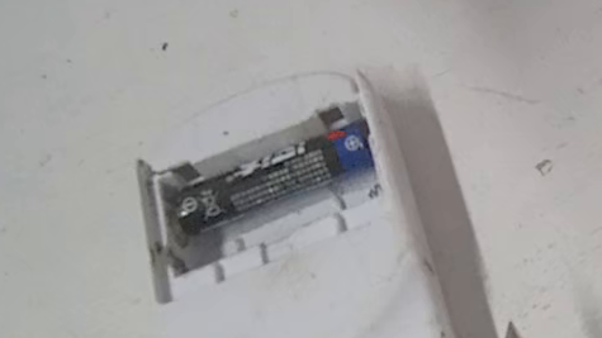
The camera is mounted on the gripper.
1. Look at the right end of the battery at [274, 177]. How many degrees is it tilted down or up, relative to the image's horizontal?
22 degrees up
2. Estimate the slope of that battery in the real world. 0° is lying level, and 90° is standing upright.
1 degree
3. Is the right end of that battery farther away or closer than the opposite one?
closer
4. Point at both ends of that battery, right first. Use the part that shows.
[372, 139] and [172, 218]
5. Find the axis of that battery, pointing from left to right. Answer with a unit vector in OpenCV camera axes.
[0.92, -0.35, -0.19]
